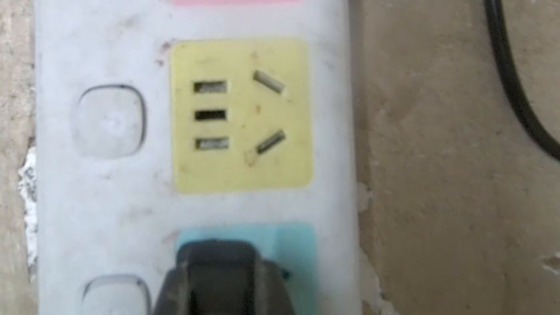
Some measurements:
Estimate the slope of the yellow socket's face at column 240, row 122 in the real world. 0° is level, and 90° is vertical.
2°
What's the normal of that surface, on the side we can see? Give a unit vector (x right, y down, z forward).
x=0.21, y=0.16, z=-0.96
